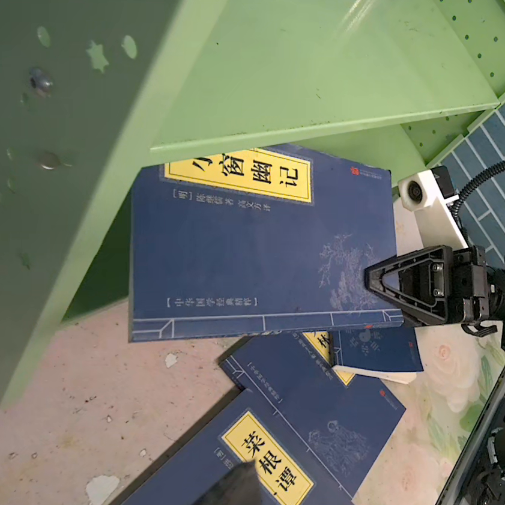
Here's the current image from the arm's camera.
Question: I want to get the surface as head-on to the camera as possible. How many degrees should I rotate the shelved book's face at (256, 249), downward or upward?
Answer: Turn it down by 15°

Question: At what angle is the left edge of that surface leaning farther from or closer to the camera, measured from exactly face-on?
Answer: Closer by 24°

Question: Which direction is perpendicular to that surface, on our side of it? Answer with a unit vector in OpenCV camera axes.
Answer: x=0.39, y=-0.23, z=-0.89

